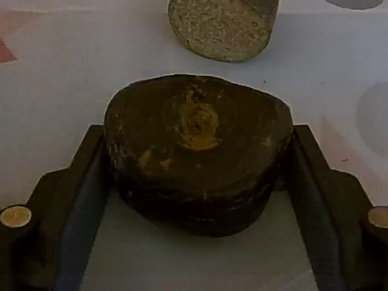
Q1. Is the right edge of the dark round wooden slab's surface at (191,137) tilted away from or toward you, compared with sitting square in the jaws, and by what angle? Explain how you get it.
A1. Normal (right, down, forward): (0.01, -0.52, -0.86)
Line between the fingertips: (1.00, 0.00, 0.00)
Result: Away from me by 1°.

